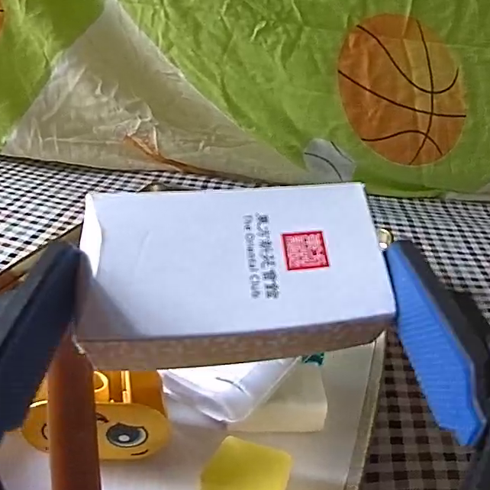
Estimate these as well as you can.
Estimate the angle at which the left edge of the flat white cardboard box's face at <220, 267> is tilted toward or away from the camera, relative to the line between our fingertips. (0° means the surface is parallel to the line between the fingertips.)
0 deg

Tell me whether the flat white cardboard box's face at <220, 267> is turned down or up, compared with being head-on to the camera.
Up

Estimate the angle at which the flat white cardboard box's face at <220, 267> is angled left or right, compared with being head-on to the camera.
0 deg

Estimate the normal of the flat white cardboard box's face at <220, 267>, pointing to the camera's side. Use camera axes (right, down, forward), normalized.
[0.05, -0.51, -0.86]

